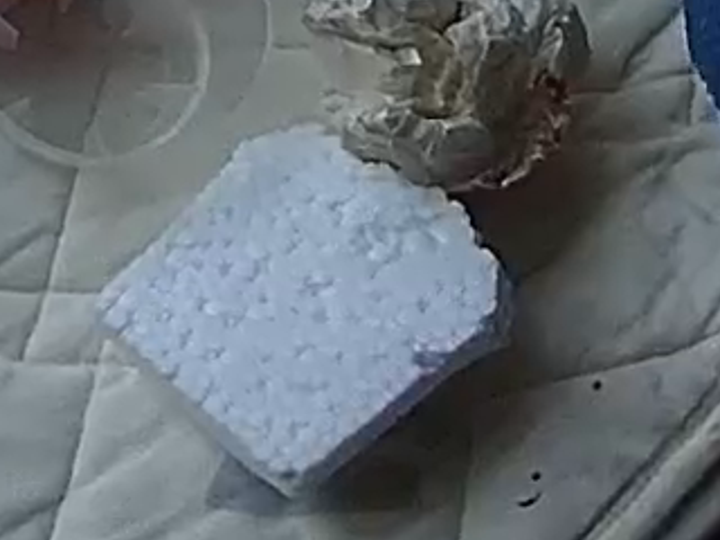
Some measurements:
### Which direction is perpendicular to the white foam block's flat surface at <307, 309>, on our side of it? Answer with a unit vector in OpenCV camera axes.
x=-0.02, y=-0.38, z=-0.93

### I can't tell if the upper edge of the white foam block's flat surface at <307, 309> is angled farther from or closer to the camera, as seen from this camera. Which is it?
farther from the camera

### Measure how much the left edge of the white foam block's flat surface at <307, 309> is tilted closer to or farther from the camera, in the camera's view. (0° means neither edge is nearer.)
farther from the camera by 3°

